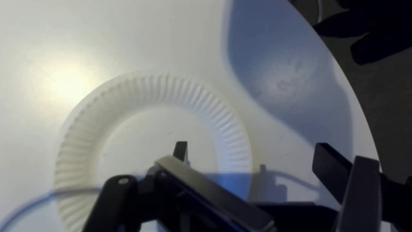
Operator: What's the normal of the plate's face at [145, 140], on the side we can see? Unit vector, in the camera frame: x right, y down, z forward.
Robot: [0.29, -0.04, -0.96]
